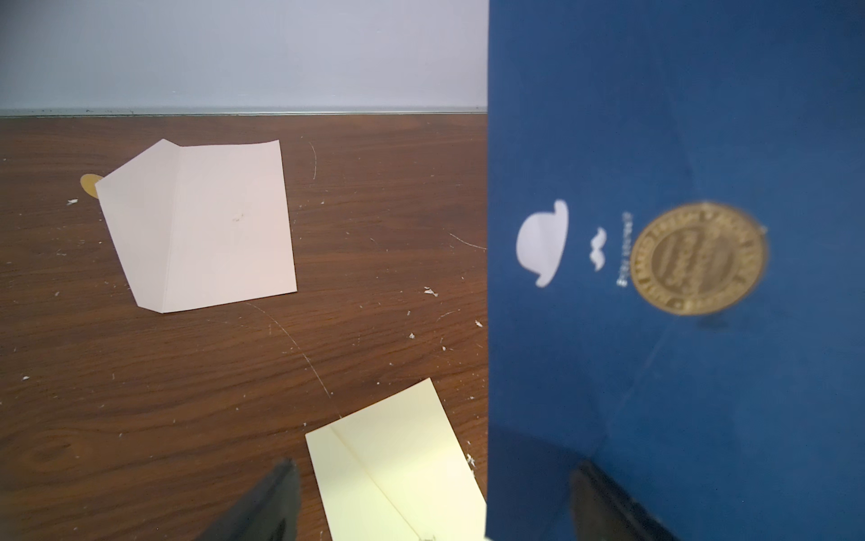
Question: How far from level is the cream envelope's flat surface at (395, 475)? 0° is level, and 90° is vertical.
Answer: 1°

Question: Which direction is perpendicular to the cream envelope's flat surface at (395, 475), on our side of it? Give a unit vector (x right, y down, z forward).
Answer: x=0.17, y=-0.57, z=-0.80

